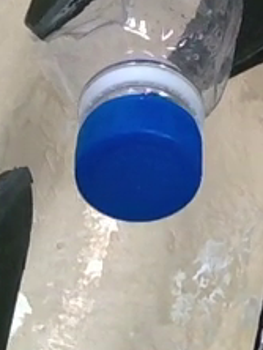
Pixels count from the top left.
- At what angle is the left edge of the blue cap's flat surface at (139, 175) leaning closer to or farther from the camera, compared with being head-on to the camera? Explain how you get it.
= Normal (right, down, forward): x=0.02, y=0.63, z=-0.78
Result: Closer to the camera by 3°.
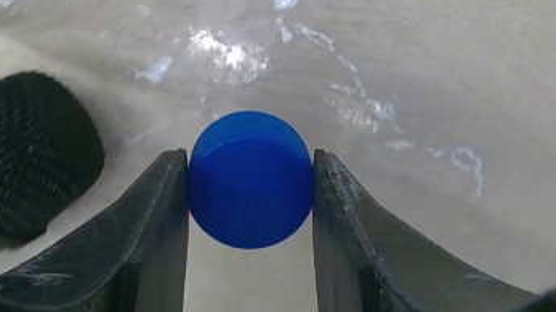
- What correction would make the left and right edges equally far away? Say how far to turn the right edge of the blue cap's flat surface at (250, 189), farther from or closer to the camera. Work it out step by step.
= Normal (right, down, forward): x=0.05, y=0.41, z=-0.91
Result: Turn it closer to the camera by 1°.
